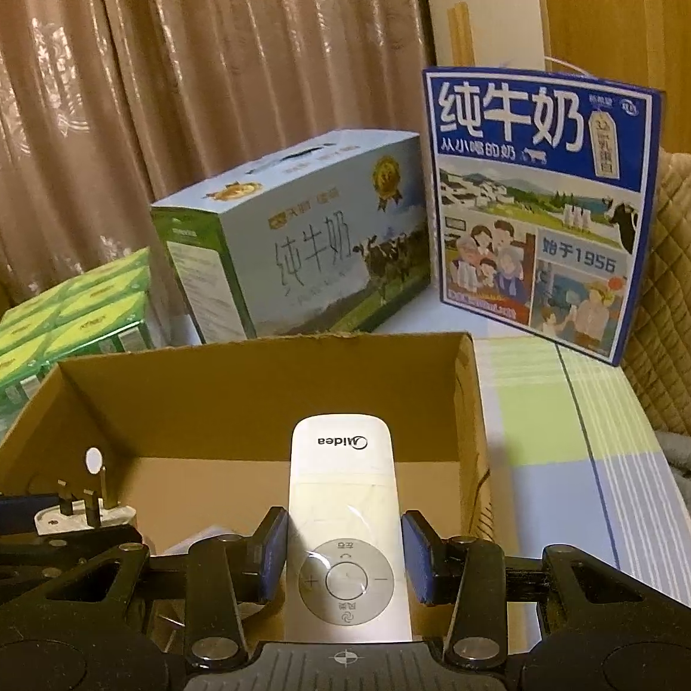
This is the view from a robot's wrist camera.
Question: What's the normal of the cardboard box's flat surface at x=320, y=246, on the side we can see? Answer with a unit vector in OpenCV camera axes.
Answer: x=0.74, y=0.29, z=-0.60

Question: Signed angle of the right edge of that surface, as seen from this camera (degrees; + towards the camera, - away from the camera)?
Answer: -46

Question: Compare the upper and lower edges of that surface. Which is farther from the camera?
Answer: The lower edge.

